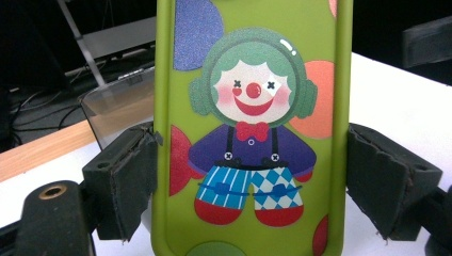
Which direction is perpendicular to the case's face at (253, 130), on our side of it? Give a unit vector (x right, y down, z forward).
x=-0.02, y=0.06, z=-1.00
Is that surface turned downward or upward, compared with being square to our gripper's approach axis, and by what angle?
upward by 14°
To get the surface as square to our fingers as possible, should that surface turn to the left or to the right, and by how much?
turn it to the right by 1°
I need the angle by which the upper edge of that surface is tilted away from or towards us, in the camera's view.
towards us by 4°
